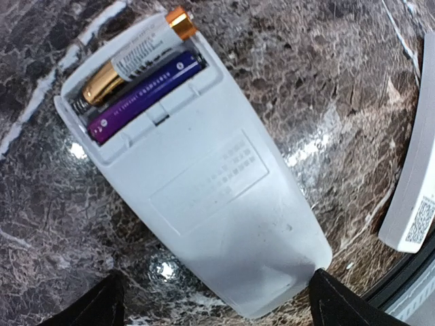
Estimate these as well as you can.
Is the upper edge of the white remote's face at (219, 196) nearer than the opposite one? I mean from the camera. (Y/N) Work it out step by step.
Normal (right, down, forward): [0.17, 0.18, -0.97]
Result: Y
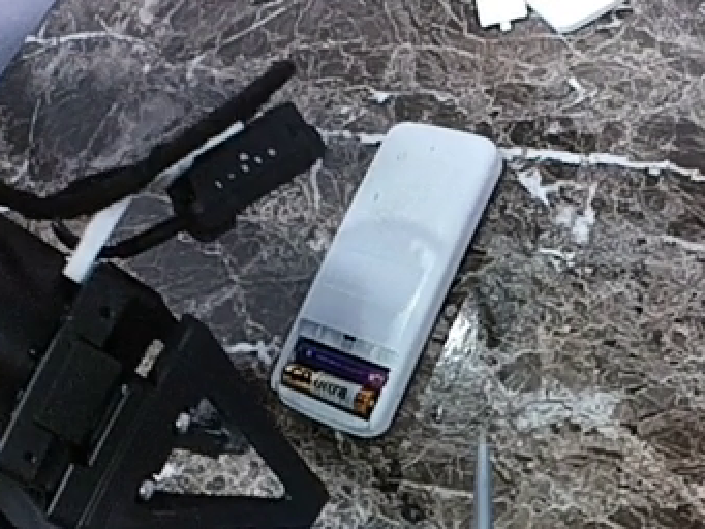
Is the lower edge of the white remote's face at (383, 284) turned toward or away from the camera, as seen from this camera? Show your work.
Normal (right, down, forward): [-0.41, -0.38, -0.83]
Result: toward the camera
